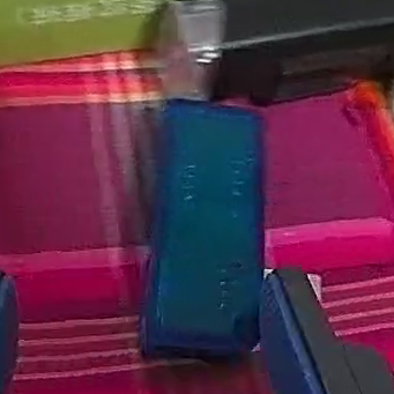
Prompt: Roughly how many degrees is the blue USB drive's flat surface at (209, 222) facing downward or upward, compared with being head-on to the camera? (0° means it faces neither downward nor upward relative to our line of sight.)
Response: 25 deg up

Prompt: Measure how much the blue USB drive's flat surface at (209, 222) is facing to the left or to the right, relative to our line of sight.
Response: 12 deg right

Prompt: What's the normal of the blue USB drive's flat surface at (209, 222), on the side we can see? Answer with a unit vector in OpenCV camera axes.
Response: x=0.18, y=-0.45, z=-0.87

